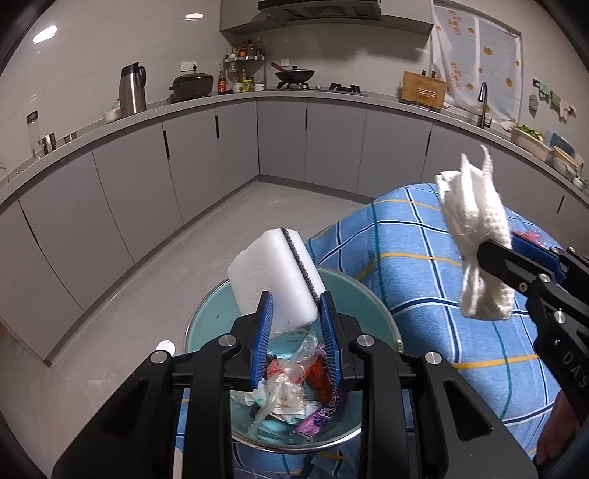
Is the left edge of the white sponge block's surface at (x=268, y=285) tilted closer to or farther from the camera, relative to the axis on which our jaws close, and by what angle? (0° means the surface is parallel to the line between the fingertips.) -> farther from the camera by 38 degrees
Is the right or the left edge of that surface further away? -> the left edge
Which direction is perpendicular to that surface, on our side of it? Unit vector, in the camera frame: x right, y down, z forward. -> (-0.60, -0.06, -0.79)
